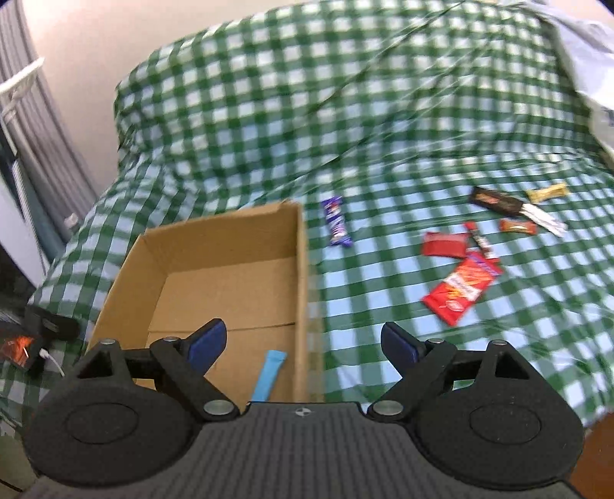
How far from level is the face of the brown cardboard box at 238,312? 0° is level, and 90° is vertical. 3°.
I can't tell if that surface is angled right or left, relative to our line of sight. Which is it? Left.
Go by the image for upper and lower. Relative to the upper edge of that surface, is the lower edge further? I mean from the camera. No.
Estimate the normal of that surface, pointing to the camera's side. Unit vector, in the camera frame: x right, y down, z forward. (-0.17, -0.71, -0.68)
